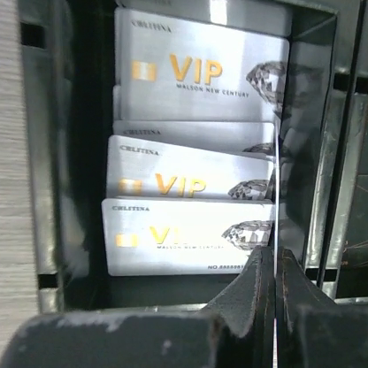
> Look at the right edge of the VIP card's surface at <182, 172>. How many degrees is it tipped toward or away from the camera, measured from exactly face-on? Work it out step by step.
Normal (right, down, forward): [0.00, 0.28, -0.96]
Result: 0 degrees
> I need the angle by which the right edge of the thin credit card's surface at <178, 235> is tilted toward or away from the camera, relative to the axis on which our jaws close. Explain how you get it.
Normal (right, down, forward): [0.00, 0.35, -0.94]
Line between the fingertips: [0.97, -0.01, -0.26]
Result: away from the camera by 13 degrees
